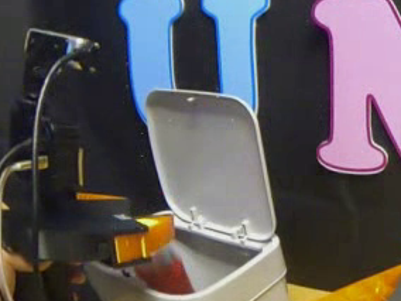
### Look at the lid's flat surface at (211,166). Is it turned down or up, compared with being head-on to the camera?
down

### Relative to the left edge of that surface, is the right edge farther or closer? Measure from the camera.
closer

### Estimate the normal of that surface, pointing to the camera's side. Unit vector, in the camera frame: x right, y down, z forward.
(-0.69, 0.29, -0.66)

